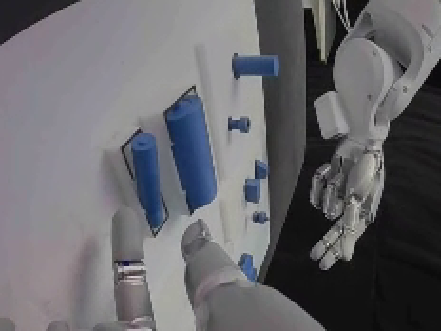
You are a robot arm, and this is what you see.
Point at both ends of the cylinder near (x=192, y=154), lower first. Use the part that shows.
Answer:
(x=204, y=208) and (x=179, y=98)
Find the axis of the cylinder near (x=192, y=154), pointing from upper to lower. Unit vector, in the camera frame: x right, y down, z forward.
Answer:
[0.17, 0.85, 0.49]
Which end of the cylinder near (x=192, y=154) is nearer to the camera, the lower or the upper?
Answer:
Upper
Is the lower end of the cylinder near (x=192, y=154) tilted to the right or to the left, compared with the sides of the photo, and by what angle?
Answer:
13° right
